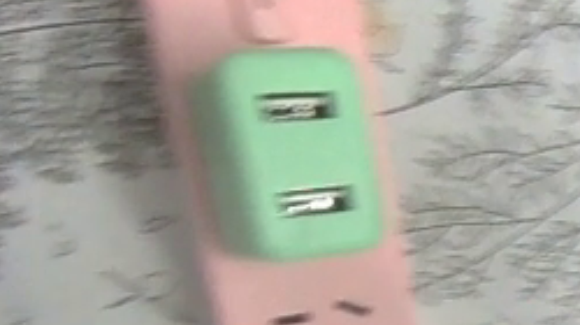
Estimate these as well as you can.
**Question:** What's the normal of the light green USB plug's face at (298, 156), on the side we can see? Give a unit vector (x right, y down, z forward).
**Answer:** x=0.25, y=-0.06, z=-0.97

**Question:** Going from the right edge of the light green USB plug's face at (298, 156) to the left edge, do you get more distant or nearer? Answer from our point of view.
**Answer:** nearer

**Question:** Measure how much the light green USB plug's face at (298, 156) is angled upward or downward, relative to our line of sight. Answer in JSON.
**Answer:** {"direction": "up", "degrees": 4}

